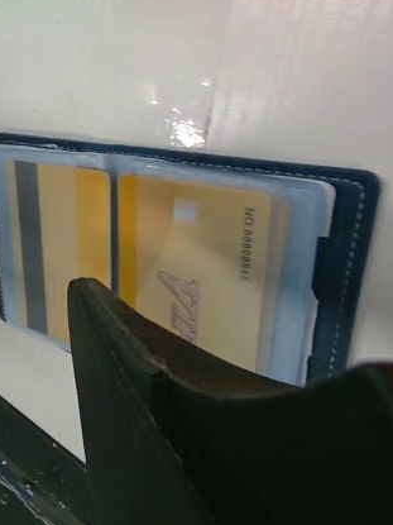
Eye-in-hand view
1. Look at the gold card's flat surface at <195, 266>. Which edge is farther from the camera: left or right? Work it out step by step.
Normal (right, down, forward): x=-0.44, y=0.33, z=-0.83
Result: Left.
